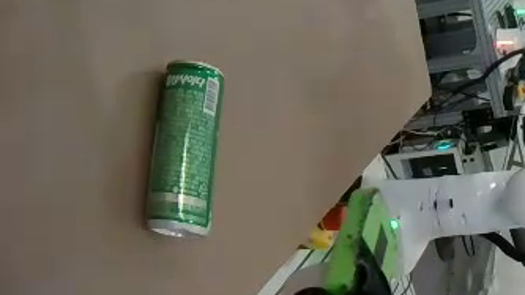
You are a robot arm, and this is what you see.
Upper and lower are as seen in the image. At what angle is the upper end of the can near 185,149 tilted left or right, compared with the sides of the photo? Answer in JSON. {"direction": "right", "degrees": 5}
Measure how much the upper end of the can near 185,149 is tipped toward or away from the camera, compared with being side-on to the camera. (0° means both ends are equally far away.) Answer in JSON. {"direction": "away", "degrees": 14}
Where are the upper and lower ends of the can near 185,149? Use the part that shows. 195,61 and 179,237
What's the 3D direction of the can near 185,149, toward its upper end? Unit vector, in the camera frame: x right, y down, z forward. (0.07, -0.97, 0.25)
